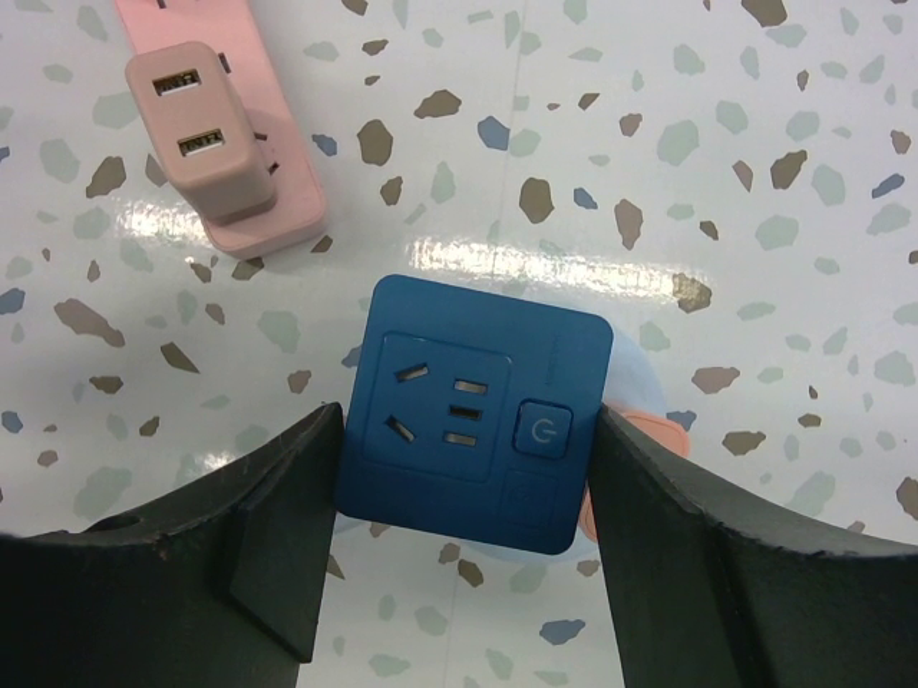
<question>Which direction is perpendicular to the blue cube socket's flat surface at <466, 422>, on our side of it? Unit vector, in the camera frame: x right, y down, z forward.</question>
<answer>[0.00, -0.03, -1.00]</answer>
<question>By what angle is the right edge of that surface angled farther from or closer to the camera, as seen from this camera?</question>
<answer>Farther by 1 deg.</answer>
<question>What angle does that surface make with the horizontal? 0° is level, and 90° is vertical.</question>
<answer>3 deg.</answer>
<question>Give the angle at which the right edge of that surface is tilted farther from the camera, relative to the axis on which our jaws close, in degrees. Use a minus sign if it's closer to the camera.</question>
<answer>1</answer>
